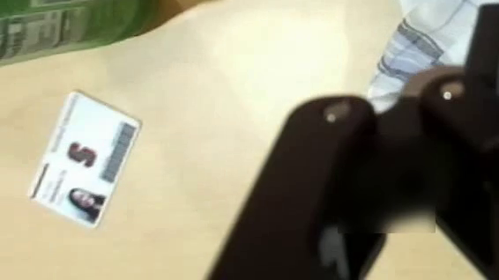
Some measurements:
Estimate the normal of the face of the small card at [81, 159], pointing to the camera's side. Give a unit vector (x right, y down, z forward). [-0.47, 0.28, -0.83]
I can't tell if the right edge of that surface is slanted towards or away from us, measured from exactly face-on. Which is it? towards us
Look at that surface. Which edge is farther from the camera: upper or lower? the lower edge
